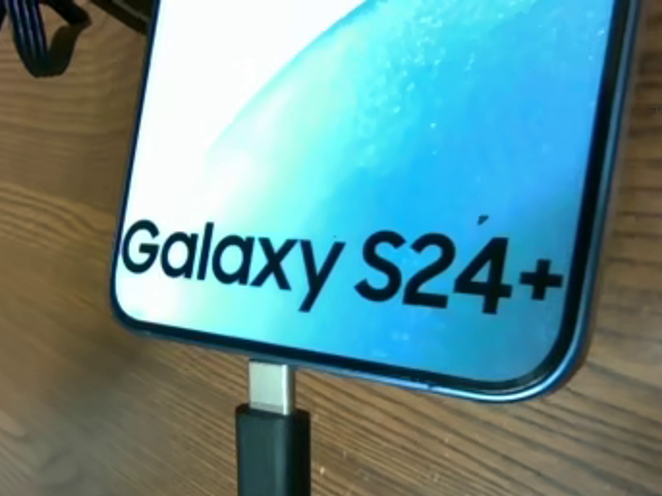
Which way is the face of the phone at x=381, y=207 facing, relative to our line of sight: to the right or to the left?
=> Left
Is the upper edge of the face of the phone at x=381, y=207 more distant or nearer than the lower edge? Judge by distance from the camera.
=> More distant
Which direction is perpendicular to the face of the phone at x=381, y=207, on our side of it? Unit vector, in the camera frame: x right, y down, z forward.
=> [-0.38, -0.21, -0.90]
